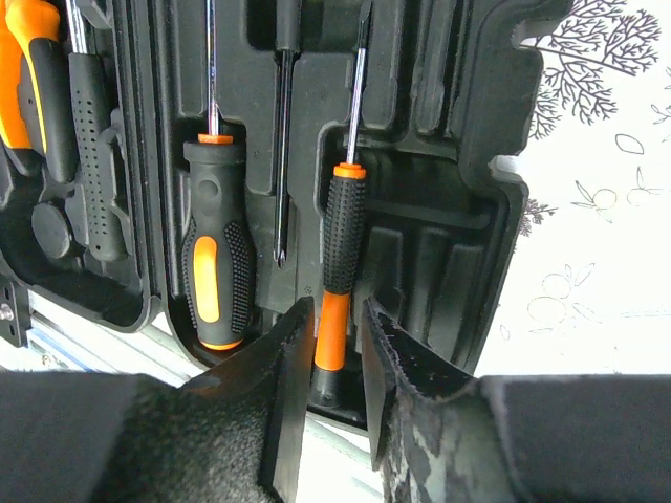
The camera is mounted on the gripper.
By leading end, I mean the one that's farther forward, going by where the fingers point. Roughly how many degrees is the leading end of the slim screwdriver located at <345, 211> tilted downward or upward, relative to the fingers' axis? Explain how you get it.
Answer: Ends: upper <367, 0>; lower <325, 404>
Axis, lower to upper (right, down, forward): (0.09, -0.96, -0.28)
Fingers: (0.01, -0.76, 0.65)
Result: up by 57 degrees
